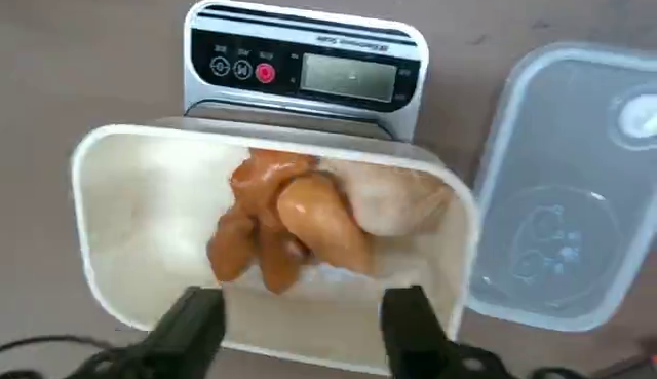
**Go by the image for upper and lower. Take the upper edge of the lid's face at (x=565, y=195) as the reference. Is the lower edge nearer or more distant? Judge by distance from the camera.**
more distant

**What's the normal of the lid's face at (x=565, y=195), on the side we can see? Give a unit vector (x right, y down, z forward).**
[-0.15, 0.38, -0.91]

